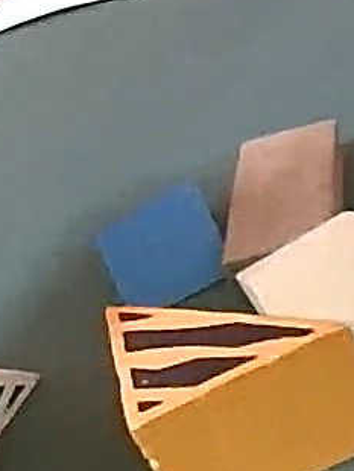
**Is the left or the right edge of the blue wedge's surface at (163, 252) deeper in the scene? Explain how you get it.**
Normal (right, down, forward): (-0.21, -0.23, -0.95)
Result: The left edge

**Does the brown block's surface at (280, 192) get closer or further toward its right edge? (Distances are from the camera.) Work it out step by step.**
Normal (right, down, forward): (-0.40, -0.78, -0.49)
Result: Closer

